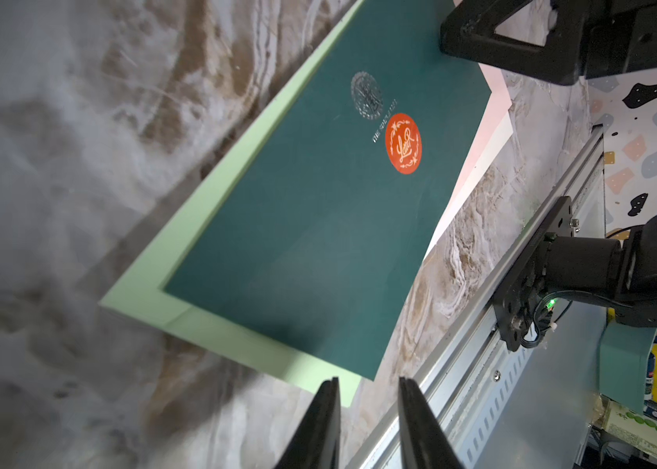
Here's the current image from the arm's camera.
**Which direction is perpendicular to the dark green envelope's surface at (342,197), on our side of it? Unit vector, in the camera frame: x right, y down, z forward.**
[0.49, 0.04, -0.87]

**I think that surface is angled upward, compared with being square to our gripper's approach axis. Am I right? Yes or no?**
yes

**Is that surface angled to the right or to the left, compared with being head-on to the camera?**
to the right

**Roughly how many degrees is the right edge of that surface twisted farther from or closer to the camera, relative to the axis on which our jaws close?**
38 degrees farther from the camera

